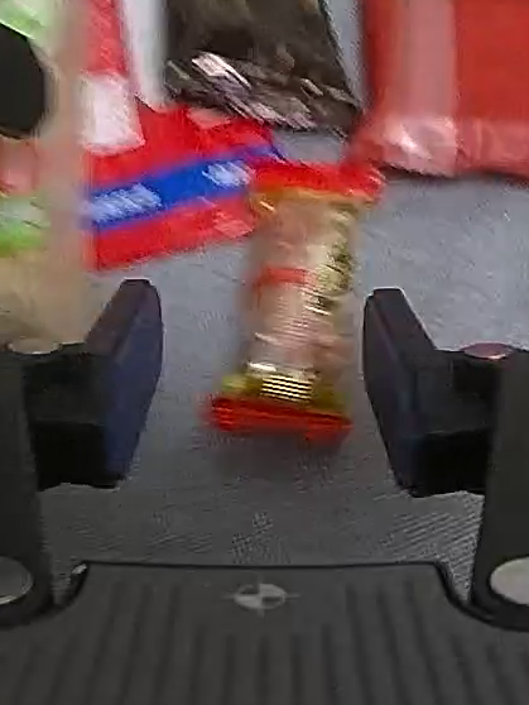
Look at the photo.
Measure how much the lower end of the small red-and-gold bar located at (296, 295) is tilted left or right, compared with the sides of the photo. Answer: left by 4°
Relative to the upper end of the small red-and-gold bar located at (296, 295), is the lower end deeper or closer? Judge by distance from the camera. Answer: closer
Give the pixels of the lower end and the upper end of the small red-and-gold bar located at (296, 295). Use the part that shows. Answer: (286, 440) and (306, 148)
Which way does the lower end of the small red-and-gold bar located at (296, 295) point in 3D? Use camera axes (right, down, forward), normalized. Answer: [-0.08, 0.87, -0.48]
